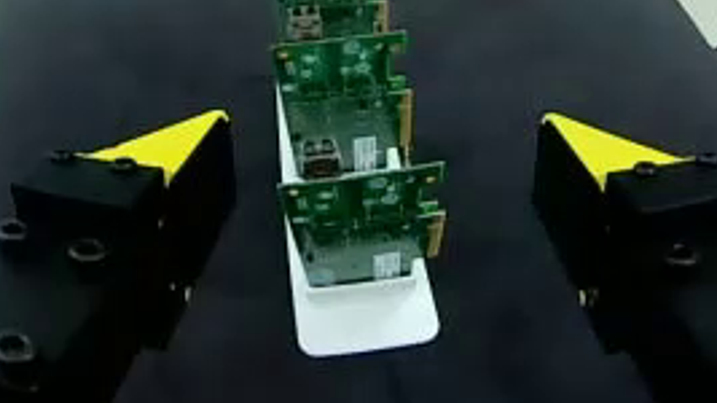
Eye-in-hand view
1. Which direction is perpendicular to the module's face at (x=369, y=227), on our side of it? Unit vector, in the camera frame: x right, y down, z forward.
x=0.16, y=0.86, z=-0.49
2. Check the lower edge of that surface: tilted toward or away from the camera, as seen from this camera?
Away from the camera
